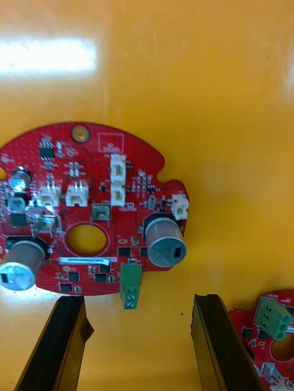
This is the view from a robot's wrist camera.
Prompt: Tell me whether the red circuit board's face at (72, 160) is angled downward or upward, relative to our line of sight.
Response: downward

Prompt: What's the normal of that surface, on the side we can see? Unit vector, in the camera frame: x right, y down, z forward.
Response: (0.10, 0.47, -0.88)

